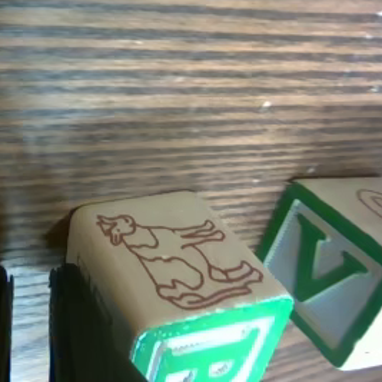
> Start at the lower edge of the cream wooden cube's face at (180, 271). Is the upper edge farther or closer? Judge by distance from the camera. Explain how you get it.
Normal (right, down, forward): (0.20, -0.80, -0.57)
Result: farther
